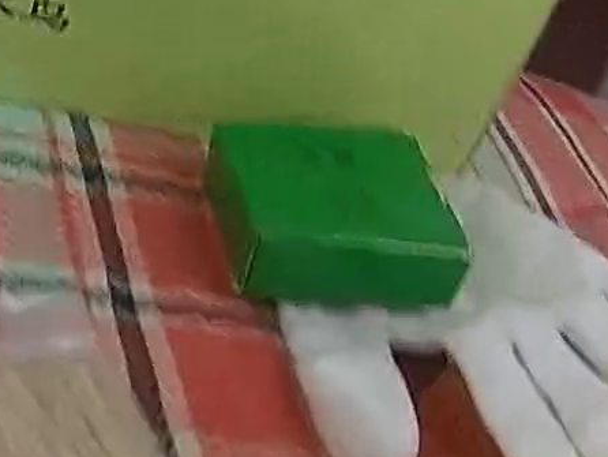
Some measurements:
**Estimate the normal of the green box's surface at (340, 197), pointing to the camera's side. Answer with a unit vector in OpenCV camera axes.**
[0.24, -0.80, -0.55]

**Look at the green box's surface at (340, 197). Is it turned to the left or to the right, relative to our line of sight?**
right

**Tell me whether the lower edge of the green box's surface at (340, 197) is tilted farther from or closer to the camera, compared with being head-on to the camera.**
closer

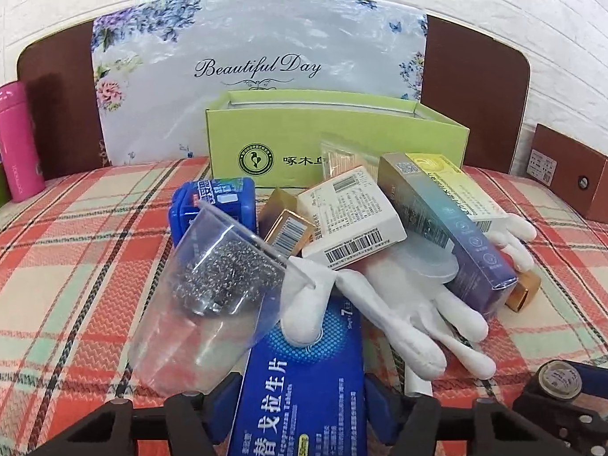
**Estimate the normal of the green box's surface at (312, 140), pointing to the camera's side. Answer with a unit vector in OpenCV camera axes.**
[0.07, 0.53, -0.85]

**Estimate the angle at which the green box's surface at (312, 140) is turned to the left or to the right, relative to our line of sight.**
6 deg right

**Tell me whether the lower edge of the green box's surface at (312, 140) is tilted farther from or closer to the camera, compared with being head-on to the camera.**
farther

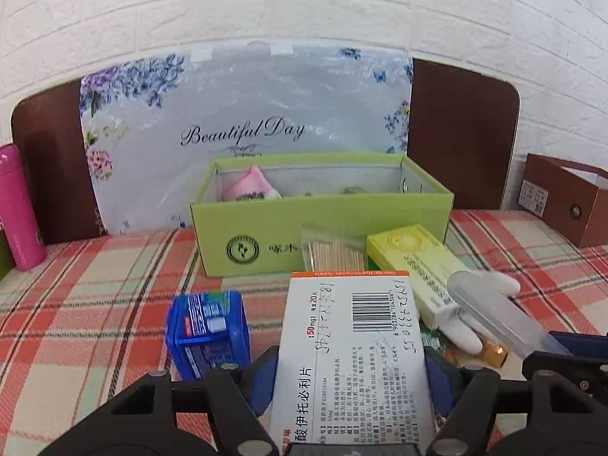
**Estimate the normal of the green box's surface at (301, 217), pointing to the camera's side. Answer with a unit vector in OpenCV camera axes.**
[0.10, 0.46, -0.88]

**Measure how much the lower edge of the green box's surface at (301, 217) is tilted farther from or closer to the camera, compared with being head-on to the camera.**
26 deg farther

